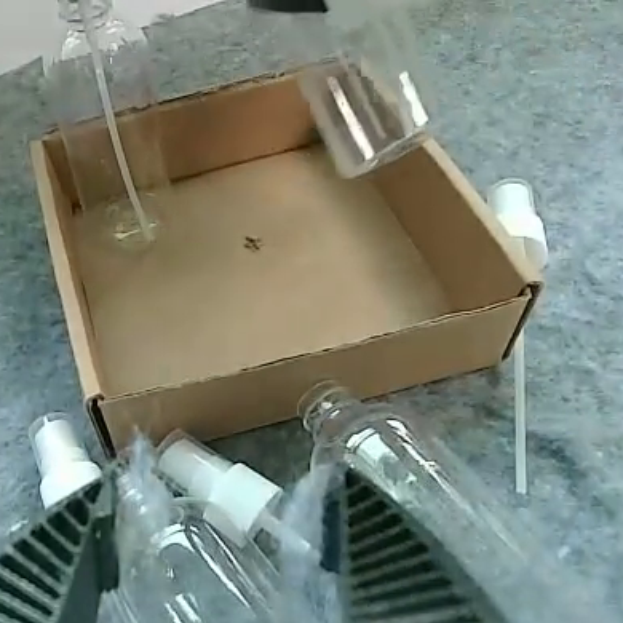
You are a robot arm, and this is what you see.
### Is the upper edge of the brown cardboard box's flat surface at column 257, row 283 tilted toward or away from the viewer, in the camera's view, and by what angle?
away from the viewer by 43 deg

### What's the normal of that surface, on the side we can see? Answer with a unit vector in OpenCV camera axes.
x=0.04, y=-0.66, z=-0.75

